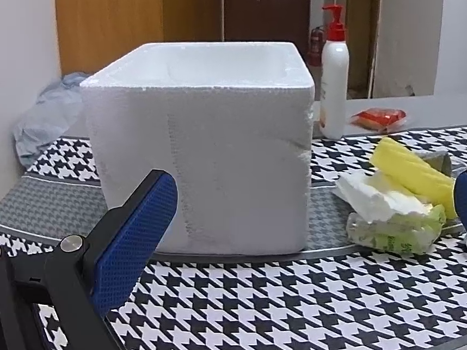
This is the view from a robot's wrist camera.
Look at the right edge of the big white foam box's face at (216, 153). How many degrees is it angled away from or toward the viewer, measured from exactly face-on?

Toward by 6°.

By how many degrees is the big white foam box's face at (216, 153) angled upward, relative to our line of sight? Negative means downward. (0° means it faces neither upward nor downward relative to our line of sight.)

-29

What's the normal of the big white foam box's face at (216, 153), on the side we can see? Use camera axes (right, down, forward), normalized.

x=-0.05, y=0.54, z=-0.84

